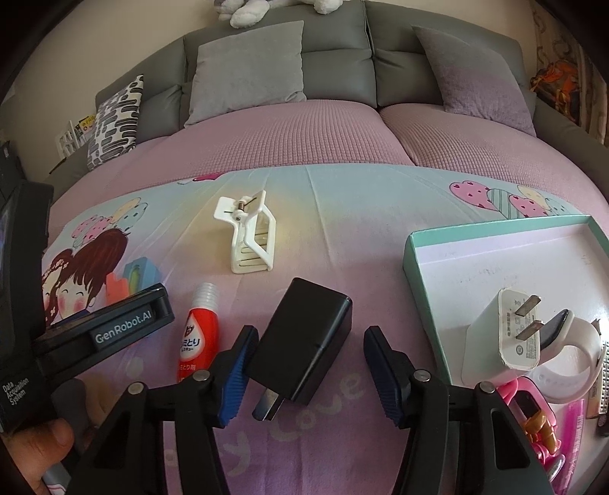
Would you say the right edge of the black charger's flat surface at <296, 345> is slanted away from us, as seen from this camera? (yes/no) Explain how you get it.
Normal (right, down, forward): [-0.16, -0.59, -0.79]
Result: no
